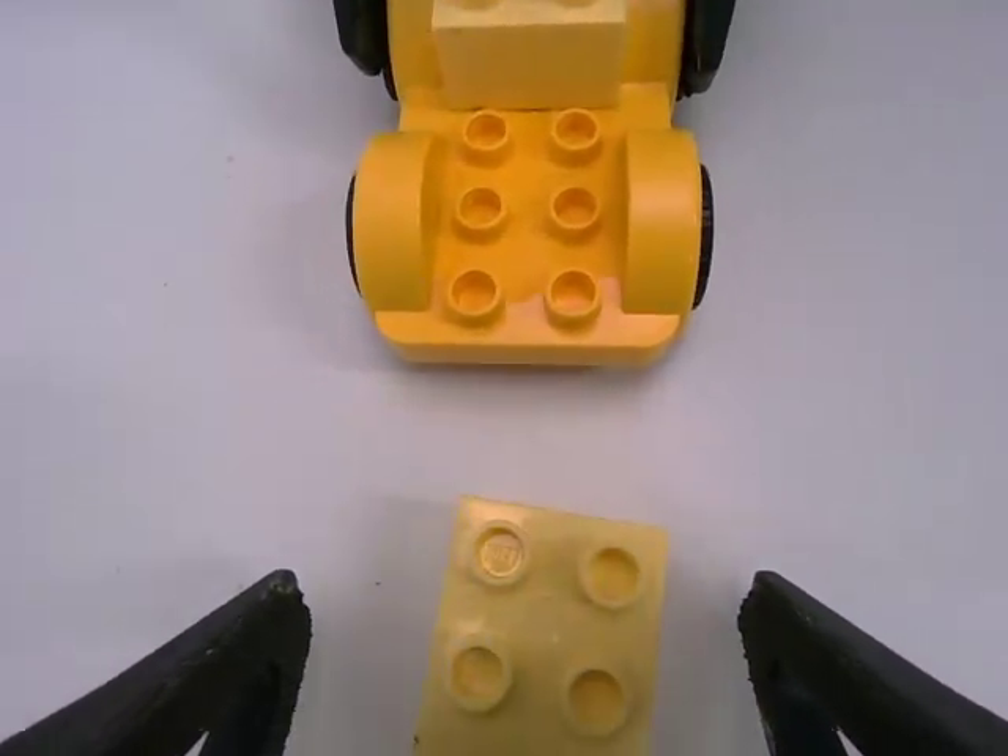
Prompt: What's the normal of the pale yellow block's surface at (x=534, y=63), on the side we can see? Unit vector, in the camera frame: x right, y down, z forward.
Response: [-0.07, 0.89, -0.45]

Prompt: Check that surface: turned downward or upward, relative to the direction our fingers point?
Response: Down

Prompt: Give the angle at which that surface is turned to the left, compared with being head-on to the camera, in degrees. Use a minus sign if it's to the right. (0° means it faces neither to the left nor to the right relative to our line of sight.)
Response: 3

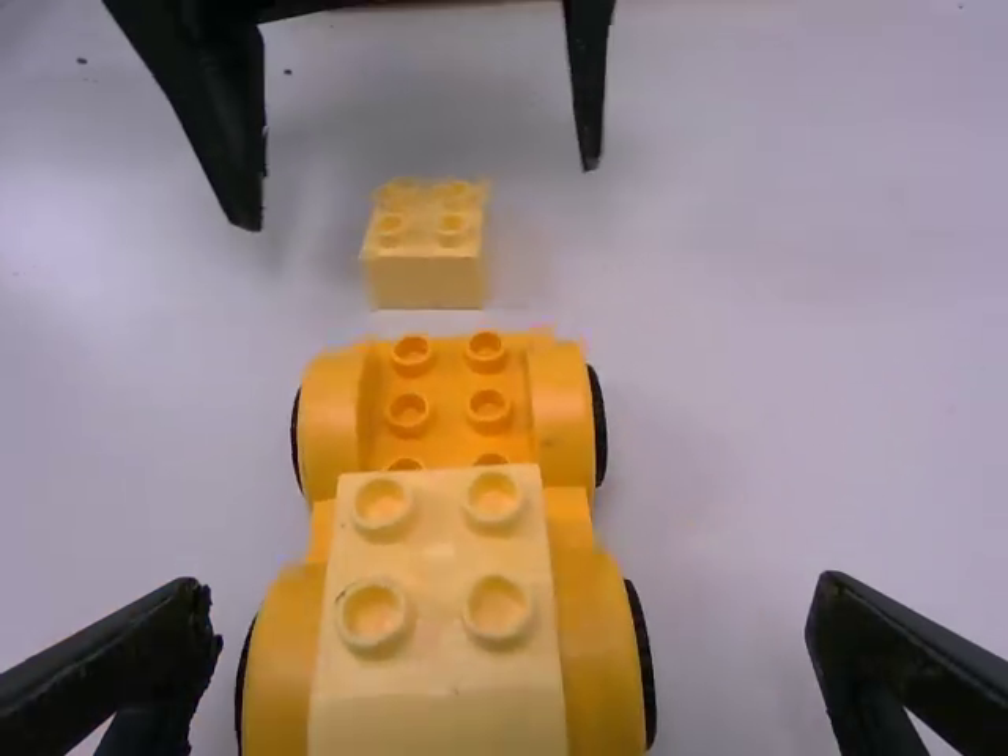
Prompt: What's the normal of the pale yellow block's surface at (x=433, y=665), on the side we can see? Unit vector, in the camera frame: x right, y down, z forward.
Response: [-0.02, -0.69, -0.72]

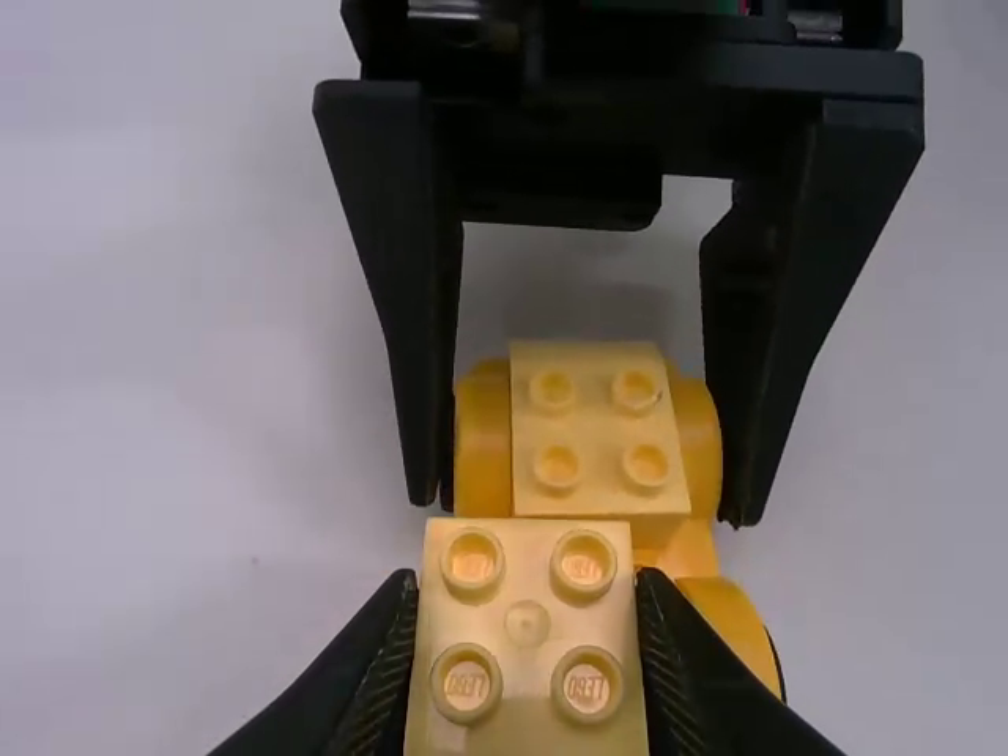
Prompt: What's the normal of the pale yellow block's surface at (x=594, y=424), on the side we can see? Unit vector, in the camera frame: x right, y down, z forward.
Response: [-0.01, -0.50, -0.87]

